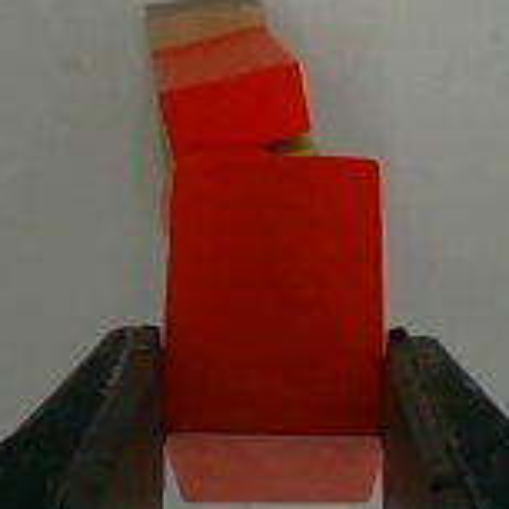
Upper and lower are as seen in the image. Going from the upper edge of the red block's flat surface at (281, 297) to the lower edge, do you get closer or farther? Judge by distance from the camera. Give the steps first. Normal (right, down, forward): x=0.03, y=-0.29, z=-0.96
Result: closer
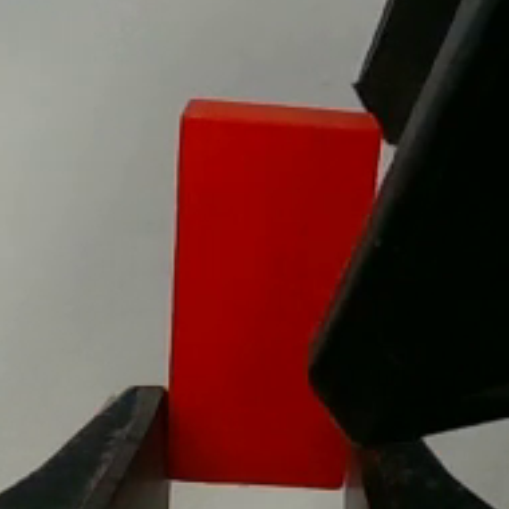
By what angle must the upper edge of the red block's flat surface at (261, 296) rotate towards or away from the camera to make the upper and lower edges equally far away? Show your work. Normal (right, down, forward): x=0.03, y=0.23, z=-0.97
Result: turn it 16 degrees away from the camera
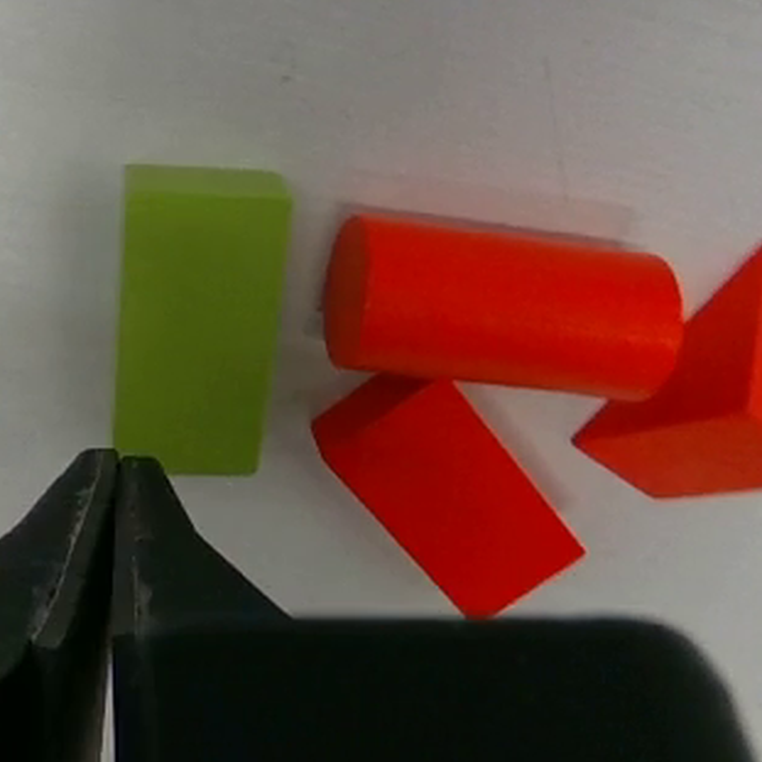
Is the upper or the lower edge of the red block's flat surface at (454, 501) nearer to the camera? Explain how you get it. Normal (right, down, forward): x=0.26, y=0.44, z=-0.86
Result: upper
